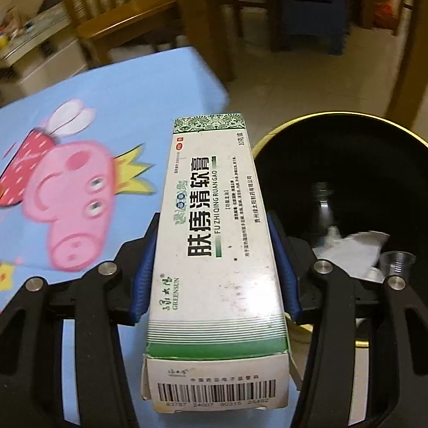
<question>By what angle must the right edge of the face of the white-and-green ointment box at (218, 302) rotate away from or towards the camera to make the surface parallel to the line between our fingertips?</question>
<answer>turn it 4° away from the camera</answer>
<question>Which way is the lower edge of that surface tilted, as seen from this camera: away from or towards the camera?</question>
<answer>towards</answer>
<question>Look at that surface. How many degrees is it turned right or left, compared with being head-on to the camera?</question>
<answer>3° left</answer>
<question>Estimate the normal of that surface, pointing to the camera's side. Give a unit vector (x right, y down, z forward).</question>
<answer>x=-0.06, y=-0.64, z=-0.77</answer>
